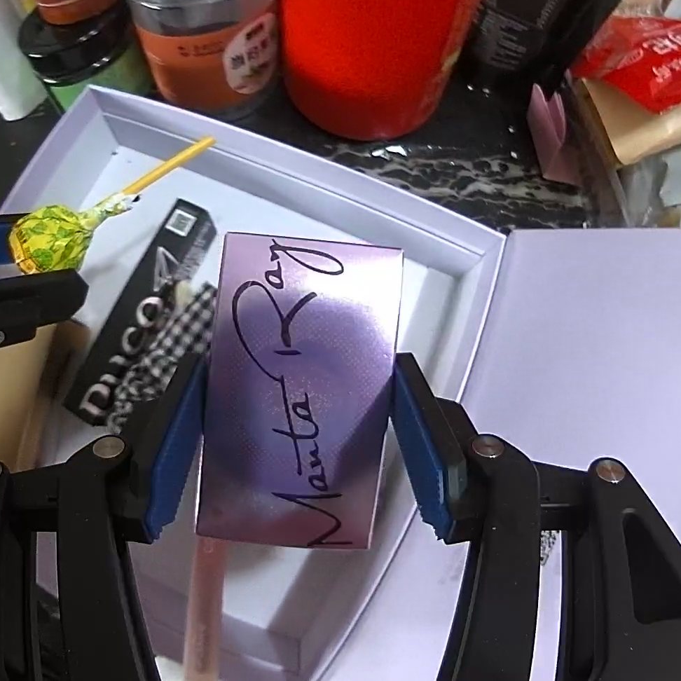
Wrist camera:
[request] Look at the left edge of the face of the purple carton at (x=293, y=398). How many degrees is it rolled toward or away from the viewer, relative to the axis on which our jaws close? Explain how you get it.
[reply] Normal (right, down, forward): (0.08, 0.00, -1.00)
Line between the fingertips: (1.00, -0.01, 0.10)
Result: 1 degree away.
